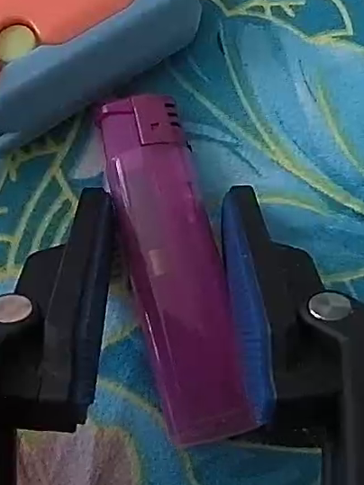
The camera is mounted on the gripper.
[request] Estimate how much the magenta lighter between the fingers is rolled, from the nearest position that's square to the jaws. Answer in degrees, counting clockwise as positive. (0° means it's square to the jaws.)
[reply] -16
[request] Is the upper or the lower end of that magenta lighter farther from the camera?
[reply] the upper end
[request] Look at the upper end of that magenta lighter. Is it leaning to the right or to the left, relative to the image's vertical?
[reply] to the left
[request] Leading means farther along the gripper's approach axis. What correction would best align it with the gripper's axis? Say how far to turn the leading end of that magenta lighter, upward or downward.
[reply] turn it downward by 45°
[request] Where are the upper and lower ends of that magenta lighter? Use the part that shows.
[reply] (138, 95) and (211, 441)
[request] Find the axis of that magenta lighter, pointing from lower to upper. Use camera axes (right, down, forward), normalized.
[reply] (-0.21, -0.96, 0.19)
